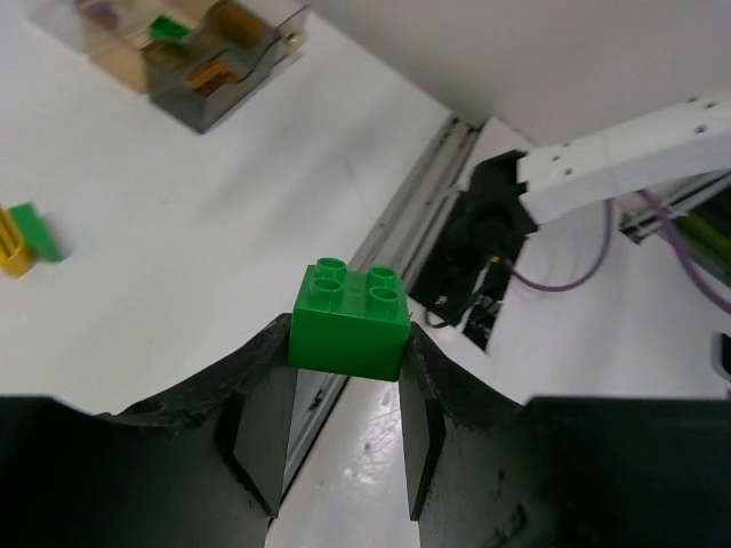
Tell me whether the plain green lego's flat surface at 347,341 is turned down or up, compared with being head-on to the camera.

Down

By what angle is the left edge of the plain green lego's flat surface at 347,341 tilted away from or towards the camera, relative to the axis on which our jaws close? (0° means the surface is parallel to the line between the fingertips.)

Towards by 1 deg

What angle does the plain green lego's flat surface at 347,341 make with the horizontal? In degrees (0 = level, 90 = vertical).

54 deg

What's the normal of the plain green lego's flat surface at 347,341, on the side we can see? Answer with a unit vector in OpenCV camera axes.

[0.01, 0.40, -0.92]

